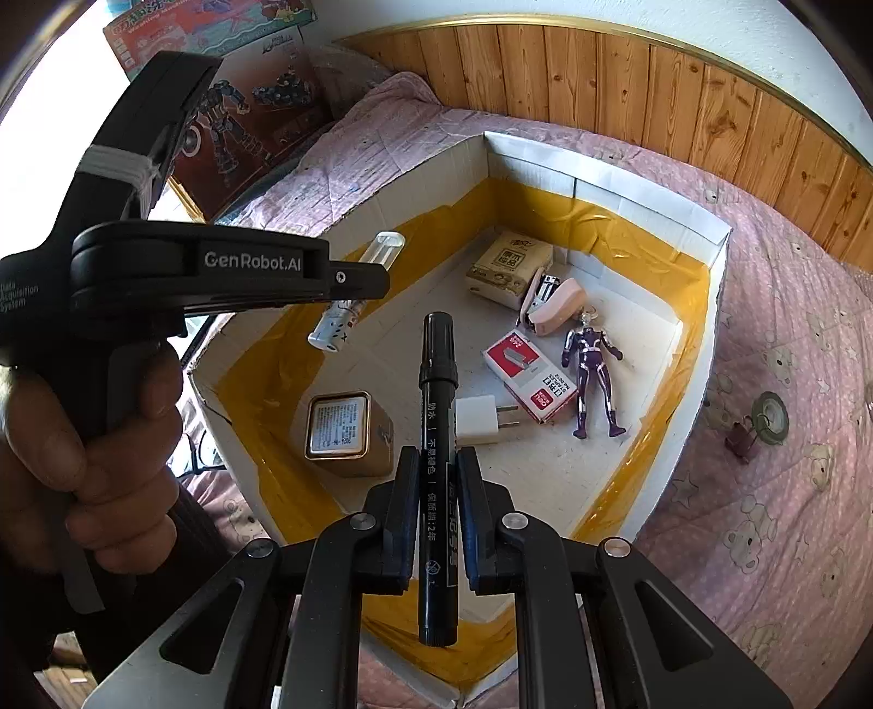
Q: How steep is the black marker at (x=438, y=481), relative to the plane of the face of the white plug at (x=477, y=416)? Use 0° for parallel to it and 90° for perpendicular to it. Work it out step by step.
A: Ends: lower (x=438, y=647); upper (x=437, y=312)
Axis, upper to lower (right, down, forward): (0.00, 0.82, -0.57)
Other normal: (-0.21, -0.51, -0.83)
Result: 3 degrees
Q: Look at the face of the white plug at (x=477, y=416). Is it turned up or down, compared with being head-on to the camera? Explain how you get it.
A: Normal (right, down, forward): (-0.21, -0.51, -0.83)
Result: Up
